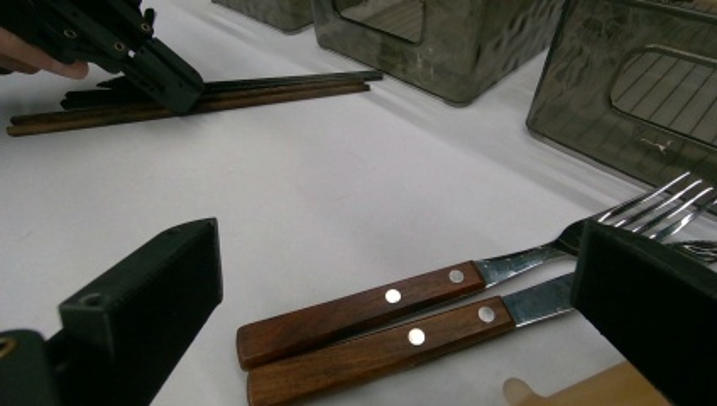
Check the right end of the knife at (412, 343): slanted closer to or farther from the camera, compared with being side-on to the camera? Farther from the camera
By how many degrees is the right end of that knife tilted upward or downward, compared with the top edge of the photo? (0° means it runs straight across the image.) 17° upward
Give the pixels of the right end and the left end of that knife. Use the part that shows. (580, 290) and (248, 394)
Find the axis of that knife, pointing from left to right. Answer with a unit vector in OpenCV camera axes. [0.96, -0.23, 0.16]
